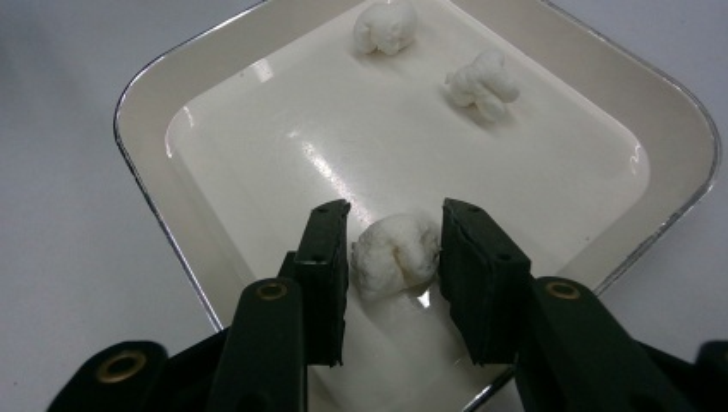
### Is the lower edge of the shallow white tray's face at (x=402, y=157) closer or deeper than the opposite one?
Closer

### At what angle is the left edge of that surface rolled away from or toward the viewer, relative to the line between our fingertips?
Away by 5 degrees

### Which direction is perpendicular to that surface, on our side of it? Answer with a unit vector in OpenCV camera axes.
(-0.07, -0.43, -0.90)

